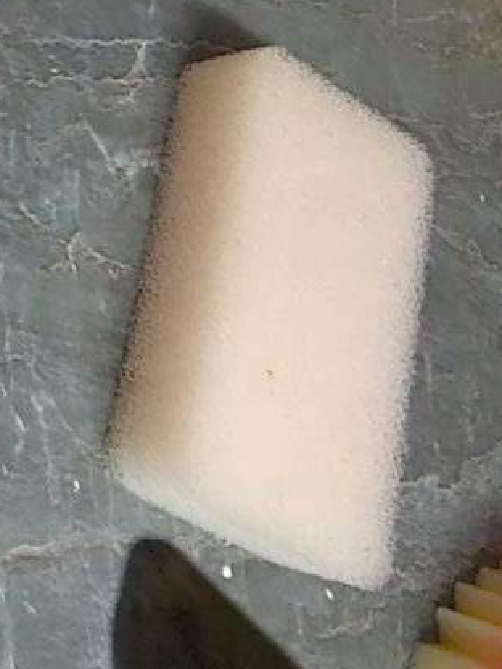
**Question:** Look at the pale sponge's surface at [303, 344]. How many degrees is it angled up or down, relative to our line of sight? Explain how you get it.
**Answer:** Normal (right, down, forward): (0.74, 0.01, -0.67)
Result: Down by 1°.

